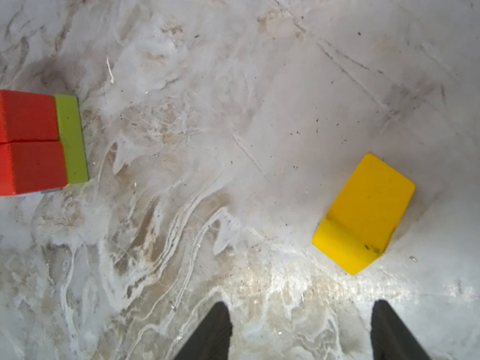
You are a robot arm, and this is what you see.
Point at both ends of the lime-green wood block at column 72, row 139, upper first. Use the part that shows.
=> column 64, row 94 and column 79, row 183
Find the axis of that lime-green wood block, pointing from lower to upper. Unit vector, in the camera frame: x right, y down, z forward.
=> x=-0.15, y=-0.98, z=-0.11
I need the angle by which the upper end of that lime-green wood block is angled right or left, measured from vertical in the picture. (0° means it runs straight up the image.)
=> left by 10 degrees
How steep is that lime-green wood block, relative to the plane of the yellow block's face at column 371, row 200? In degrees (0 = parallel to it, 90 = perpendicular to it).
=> 38 degrees
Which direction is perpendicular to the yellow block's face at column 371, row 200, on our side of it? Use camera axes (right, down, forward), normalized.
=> x=-0.11, y=-0.51, z=-0.86
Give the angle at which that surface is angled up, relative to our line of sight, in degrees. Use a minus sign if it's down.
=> 28
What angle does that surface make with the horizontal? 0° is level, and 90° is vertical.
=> 44 degrees
